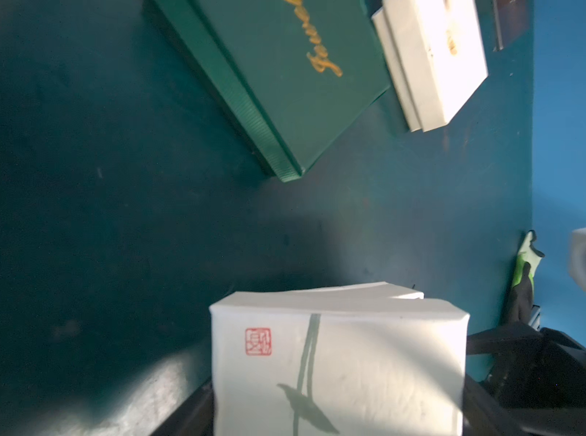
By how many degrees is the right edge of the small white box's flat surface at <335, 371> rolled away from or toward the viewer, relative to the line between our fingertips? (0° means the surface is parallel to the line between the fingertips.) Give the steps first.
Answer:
Normal (right, down, forward): x=-0.16, y=0.01, z=-0.99
Line between the fingertips: x=0.98, y=-0.01, z=-0.17
Result: Away by 1 degree
